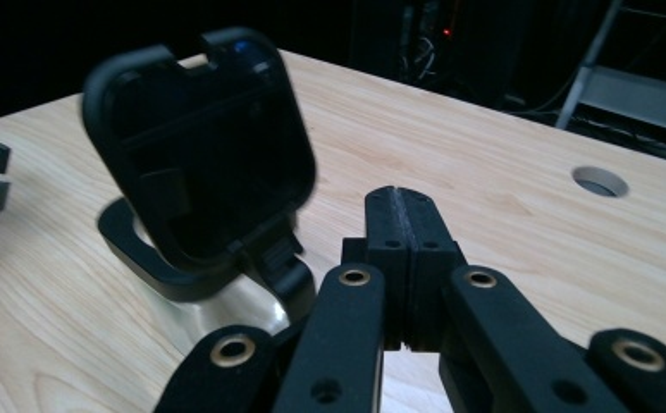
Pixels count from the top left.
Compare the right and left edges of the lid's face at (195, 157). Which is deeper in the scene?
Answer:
Right.
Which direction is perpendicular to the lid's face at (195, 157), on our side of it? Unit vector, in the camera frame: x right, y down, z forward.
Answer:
[0.63, 0.22, -0.74]
